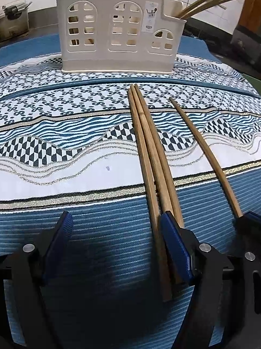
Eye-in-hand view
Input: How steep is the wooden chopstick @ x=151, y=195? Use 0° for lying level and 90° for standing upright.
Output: 0 degrees.
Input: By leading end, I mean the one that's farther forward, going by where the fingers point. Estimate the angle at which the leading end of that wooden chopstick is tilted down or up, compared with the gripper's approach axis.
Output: 46 degrees up.
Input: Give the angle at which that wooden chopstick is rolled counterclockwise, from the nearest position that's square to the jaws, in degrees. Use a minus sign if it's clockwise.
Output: 7
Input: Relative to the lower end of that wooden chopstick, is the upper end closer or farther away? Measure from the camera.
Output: Farther away.
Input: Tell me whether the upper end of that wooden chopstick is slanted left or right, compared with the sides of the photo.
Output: Left.
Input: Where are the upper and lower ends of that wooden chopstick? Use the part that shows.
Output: x=127, y=89 and x=166, y=301
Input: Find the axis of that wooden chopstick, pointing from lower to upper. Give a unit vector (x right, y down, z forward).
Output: [-0.13, -0.88, 0.45]
